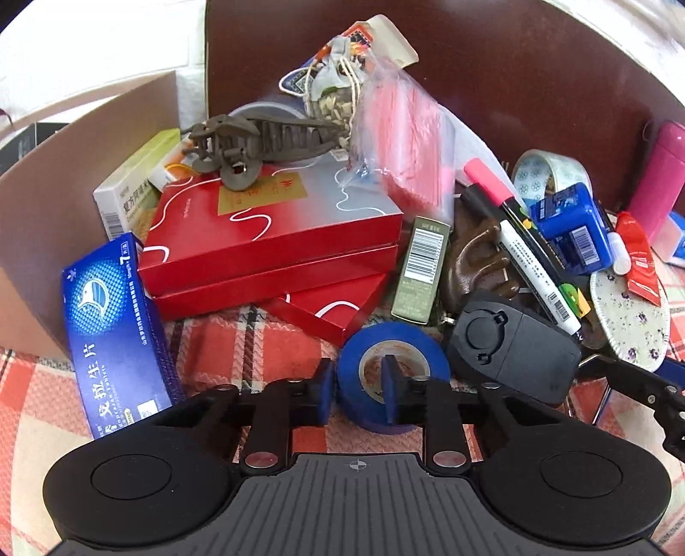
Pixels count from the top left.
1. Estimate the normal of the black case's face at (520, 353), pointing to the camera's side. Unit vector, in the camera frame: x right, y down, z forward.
x=-0.04, y=-0.20, z=-0.98
